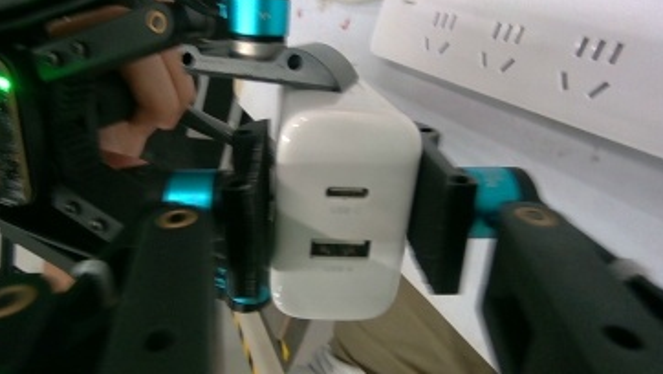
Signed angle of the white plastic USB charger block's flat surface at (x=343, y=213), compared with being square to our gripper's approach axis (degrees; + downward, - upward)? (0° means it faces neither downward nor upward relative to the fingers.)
1
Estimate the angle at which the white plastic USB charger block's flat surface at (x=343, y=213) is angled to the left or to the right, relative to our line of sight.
right by 10 deg
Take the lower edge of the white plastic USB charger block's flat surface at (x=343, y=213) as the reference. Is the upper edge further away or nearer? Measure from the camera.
nearer
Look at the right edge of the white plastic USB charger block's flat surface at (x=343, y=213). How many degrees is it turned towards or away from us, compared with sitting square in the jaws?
away by 2 deg
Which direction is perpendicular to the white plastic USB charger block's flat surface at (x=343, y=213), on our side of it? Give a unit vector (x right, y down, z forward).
(0.12, 0.41, -0.90)
